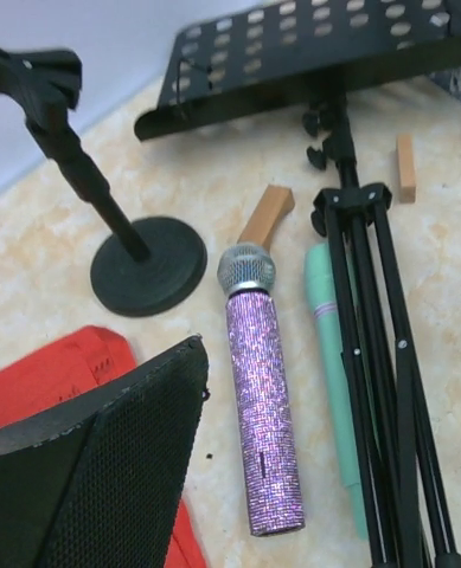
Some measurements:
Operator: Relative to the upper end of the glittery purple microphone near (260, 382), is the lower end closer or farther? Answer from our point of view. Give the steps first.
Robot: Ends: lower (281, 533); upper (242, 243)
Axis, upper to lower (right, down, forward): [0.09, 0.85, -0.52]
Result: Closer
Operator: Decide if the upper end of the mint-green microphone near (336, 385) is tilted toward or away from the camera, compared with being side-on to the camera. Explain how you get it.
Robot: Ends: upper (313, 244); lower (362, 539)
Axis, lower to upper (right, down, forward): [-0.06, -0.87, 0.49]
Result: Away
